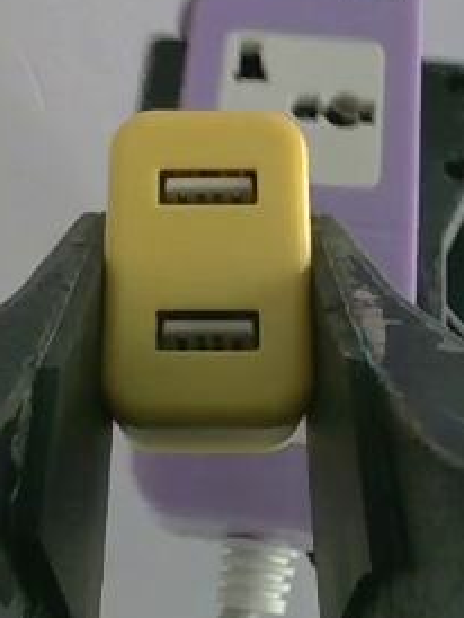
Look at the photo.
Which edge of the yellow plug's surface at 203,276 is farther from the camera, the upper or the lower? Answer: Upper.
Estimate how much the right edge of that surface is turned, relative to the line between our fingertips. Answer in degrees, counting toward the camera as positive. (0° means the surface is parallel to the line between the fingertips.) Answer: 0
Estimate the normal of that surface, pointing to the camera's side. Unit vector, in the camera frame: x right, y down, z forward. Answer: x=0.01, y=-0.18, z=-0.98
